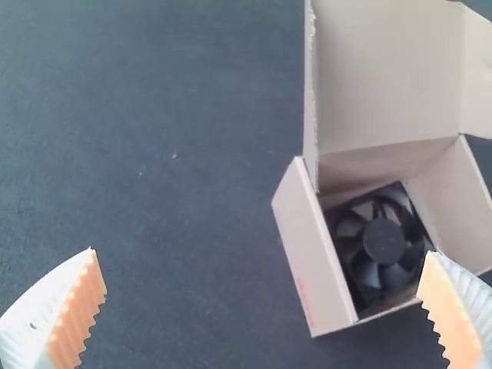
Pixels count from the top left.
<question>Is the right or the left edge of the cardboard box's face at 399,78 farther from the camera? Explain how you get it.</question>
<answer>Normal (right, down, forward): [0.28, 0.43, -0.86]
Result: the right edge</answer>
